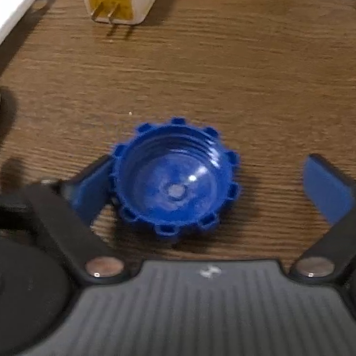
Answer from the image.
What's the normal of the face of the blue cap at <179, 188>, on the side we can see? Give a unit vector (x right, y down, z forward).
[0.01, -0.36, -0.93]

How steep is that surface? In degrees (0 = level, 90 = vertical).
9°

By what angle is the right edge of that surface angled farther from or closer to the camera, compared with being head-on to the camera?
farther by 1°

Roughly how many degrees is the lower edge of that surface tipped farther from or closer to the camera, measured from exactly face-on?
closer by 19°

